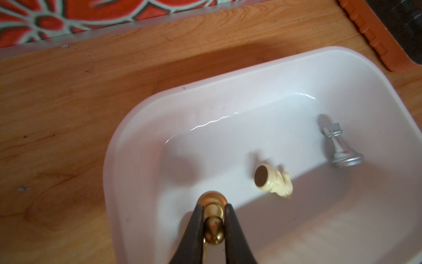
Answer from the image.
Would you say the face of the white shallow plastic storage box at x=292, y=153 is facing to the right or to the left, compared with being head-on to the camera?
Right.
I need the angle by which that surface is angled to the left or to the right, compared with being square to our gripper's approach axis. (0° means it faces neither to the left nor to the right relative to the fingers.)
Right by 12°.
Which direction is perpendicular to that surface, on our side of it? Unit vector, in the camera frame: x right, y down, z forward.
(0.14, -0.20, -0.97)
